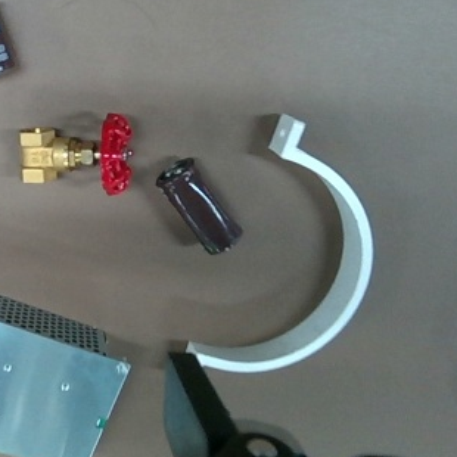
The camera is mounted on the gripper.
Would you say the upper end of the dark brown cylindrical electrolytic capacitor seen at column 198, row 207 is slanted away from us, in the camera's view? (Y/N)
N
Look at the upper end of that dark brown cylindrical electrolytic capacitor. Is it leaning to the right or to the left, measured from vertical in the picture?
left
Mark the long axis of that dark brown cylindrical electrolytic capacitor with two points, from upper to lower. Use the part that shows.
column 168, row 167 and column 229, row 248
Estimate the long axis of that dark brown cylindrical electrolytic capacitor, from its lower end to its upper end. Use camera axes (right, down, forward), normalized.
x=-0.54, y=-0.76, z=-0.37
